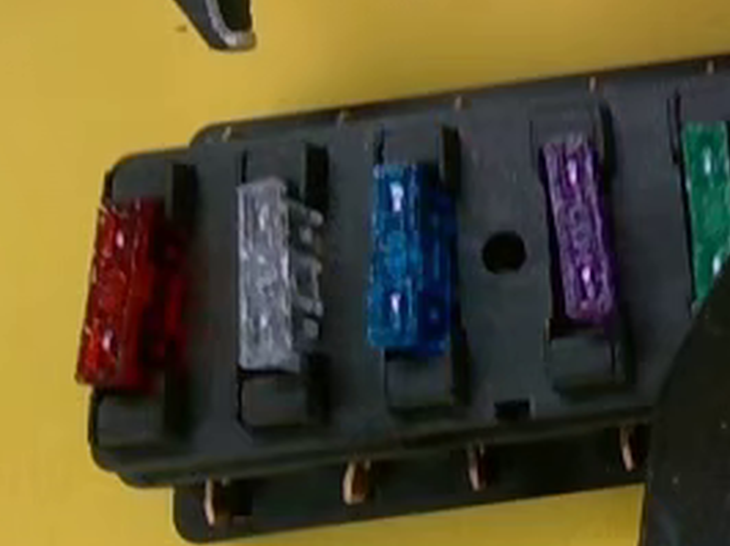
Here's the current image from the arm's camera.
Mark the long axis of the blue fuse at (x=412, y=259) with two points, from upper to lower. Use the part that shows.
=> (x=418, y=165) and (x=405, y=357)
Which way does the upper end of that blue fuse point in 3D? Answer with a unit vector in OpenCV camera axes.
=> x=0.05, y=-0.97, z=0.24
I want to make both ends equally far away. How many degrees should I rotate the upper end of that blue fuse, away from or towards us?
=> turn it towards us by 15°
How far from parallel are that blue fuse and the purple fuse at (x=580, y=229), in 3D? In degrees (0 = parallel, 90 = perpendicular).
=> 9°
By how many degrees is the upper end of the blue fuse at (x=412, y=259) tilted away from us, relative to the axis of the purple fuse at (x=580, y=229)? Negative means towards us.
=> 1
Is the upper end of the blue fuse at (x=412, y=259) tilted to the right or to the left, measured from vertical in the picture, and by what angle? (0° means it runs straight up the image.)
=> right by 4°
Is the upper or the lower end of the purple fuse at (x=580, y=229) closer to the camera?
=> lower
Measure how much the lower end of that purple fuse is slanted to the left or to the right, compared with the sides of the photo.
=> right by 9°
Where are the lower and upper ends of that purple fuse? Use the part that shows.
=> (x=595, y=323) and (x=565, y=136)
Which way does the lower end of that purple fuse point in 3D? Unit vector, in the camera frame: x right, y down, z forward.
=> x=0.11, y=0.97, z=-0.23
